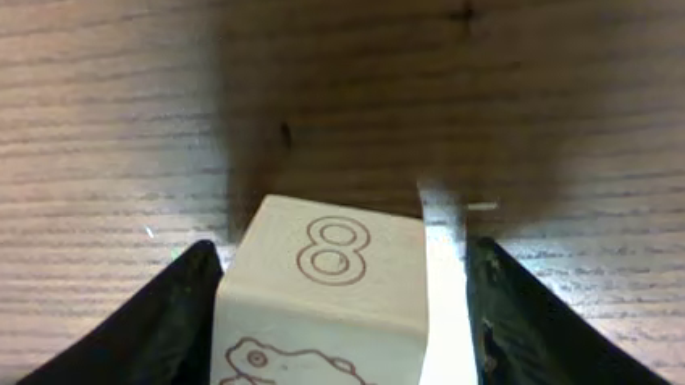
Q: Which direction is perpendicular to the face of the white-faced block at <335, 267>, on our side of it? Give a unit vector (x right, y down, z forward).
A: [0.13, -0.81, -0.57]
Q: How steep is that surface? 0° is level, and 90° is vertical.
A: 84°.
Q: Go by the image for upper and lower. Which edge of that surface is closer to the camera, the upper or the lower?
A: The lower edge.
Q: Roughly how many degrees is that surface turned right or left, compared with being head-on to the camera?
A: Right by 11°.
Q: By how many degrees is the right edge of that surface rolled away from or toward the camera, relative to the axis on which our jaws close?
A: Away from the camera by 7°.
